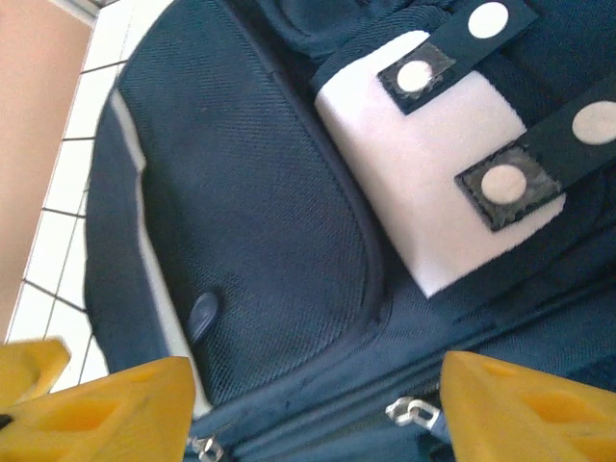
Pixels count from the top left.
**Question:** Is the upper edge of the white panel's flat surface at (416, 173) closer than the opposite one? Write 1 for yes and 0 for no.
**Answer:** 0

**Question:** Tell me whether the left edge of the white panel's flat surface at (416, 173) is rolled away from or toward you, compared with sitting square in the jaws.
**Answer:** Away

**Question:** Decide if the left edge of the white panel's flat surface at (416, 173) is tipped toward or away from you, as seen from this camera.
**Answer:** Away

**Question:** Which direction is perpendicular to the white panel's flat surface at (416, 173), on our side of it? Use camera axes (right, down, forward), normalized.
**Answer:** x=-0.48, y=-0.21, z=-0.85

